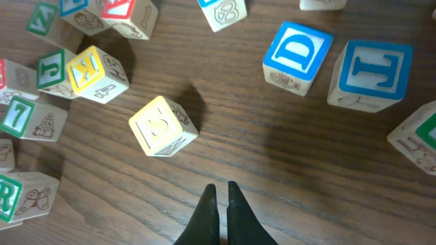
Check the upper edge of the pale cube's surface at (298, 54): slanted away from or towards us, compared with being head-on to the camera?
away from us
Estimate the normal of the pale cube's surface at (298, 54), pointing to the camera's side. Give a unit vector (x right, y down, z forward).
[-0.27, -0.18, -0.95]
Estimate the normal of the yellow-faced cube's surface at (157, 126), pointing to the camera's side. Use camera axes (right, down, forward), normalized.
[-0.25, -0.16, -0.95]
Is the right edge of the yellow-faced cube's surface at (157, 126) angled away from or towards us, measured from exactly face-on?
towards us
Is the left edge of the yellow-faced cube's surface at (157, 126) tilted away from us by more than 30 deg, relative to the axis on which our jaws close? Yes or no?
no
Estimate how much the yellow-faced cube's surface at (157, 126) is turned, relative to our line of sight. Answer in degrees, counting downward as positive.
-10
